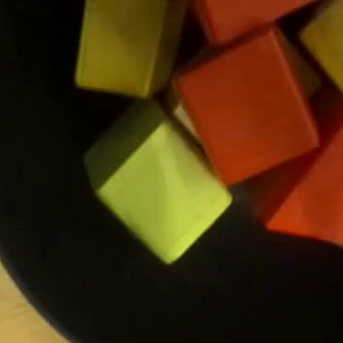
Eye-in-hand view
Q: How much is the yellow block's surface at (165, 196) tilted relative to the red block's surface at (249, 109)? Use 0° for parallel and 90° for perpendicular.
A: 21°.
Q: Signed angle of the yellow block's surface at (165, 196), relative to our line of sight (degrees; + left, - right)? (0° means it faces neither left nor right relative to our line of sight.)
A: -17
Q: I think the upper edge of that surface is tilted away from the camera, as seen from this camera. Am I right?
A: Nope.
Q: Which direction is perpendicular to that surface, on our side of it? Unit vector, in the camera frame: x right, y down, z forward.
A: (0.28, 0.24, -0.93)
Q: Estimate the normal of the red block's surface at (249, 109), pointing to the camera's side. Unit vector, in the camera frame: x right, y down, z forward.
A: (-0.07, 0.34, -0.94)
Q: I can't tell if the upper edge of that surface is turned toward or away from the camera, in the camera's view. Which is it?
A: Toward.
